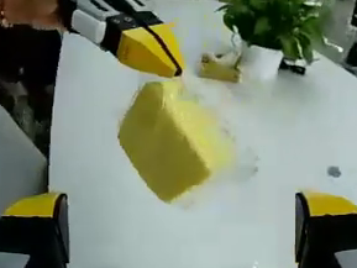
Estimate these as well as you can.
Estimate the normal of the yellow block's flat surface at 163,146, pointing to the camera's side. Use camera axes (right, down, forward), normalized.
x=-0.60, y=0.18, z=-0.78

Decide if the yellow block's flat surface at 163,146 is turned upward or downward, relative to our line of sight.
down

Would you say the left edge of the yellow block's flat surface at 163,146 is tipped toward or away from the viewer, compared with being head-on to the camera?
away

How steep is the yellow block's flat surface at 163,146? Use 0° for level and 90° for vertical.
70 degrees

